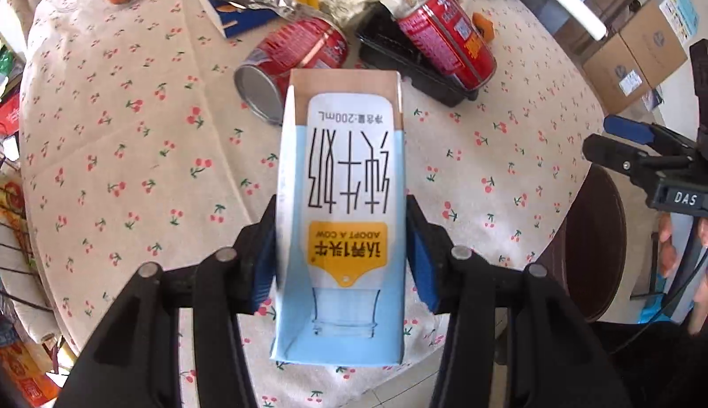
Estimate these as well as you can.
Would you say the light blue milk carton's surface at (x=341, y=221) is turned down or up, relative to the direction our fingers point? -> up
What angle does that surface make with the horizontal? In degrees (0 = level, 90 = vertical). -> 10 deg
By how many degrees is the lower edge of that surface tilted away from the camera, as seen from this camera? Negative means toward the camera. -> -1
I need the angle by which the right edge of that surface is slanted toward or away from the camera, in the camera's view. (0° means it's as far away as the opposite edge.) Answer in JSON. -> {"direction": "away", "degrees": 2}
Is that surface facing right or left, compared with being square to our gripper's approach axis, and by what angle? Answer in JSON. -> {"direction": "right", "degrees": 1}
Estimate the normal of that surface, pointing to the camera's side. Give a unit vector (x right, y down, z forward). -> (0.08, -0.09, -0.99)
